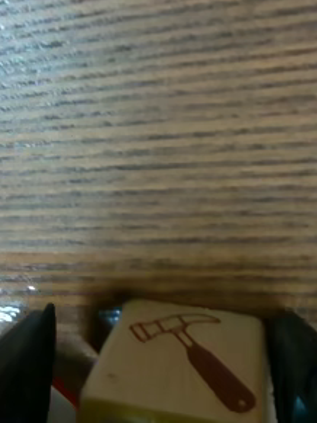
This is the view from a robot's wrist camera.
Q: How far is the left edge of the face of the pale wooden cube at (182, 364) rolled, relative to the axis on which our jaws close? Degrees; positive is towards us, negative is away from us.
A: 2
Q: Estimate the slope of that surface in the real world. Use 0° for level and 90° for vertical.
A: 86°
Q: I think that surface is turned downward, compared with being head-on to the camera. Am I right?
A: No
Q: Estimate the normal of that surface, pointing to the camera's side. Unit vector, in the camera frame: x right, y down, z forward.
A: [0.03, -0.91, -0.41]
